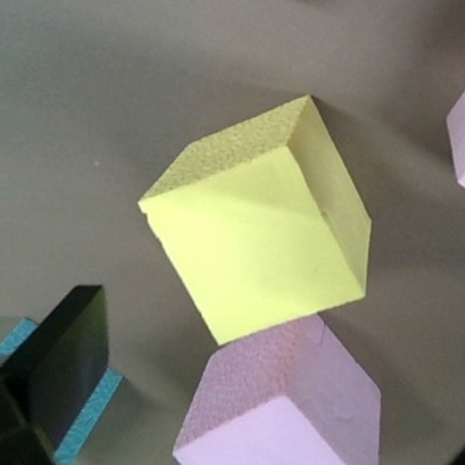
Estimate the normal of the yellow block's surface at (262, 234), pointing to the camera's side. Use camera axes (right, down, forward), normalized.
(-0.22, 0.47, -0.85)
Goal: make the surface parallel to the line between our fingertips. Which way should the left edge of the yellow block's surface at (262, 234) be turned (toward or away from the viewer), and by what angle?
Turn it 5 degrees toward the viewer
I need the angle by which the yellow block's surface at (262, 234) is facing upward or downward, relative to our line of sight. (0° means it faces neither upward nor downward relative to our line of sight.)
29 degrees downward
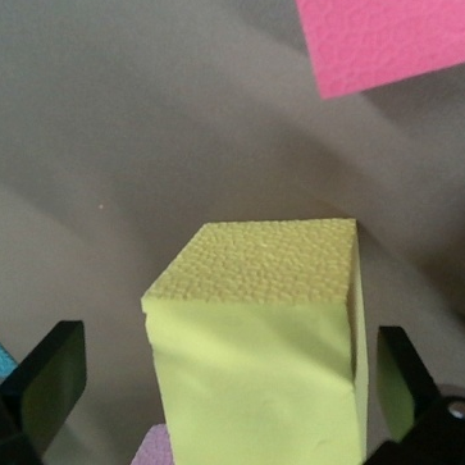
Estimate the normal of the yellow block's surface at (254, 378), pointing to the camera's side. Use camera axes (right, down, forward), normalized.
(-0.26, 0.38, -0.89)
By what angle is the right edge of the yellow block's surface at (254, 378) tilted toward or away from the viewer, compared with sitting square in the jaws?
12 degrees toward the viewer
